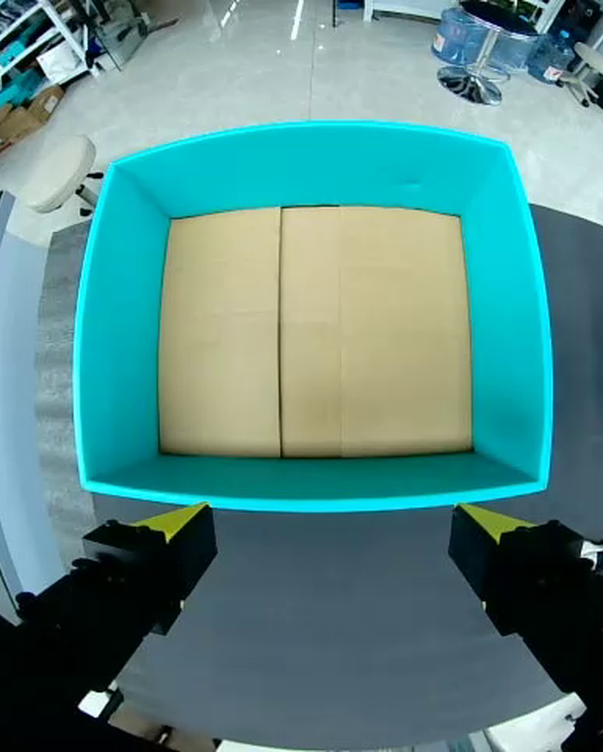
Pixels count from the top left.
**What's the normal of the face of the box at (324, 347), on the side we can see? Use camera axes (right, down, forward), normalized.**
[-0.08, -0.03, -1.00]

